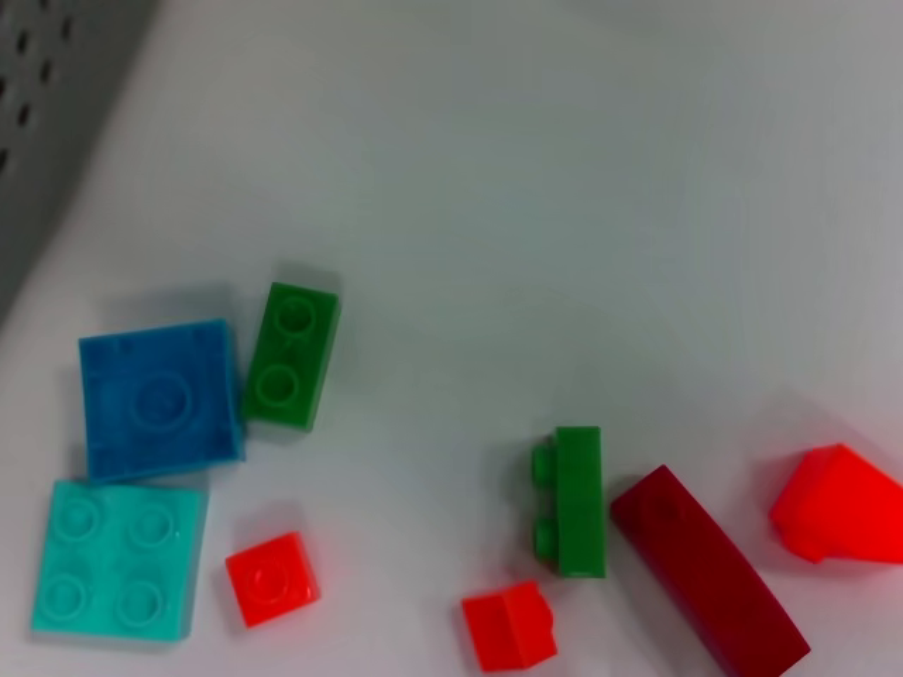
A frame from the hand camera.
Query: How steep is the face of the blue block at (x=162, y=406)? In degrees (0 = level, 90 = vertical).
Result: 1 degree.
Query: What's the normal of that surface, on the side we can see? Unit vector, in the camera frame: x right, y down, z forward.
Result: [0.01, -0.19, -0.98]
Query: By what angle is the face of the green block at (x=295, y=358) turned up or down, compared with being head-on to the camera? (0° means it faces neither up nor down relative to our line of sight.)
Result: Up by 13 degrees.
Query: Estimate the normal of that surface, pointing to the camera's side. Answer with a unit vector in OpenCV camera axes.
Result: [0.01, -0.24, -0.97]
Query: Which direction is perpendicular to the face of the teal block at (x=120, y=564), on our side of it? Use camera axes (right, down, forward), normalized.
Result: [0.01, -0.21, -0.98]
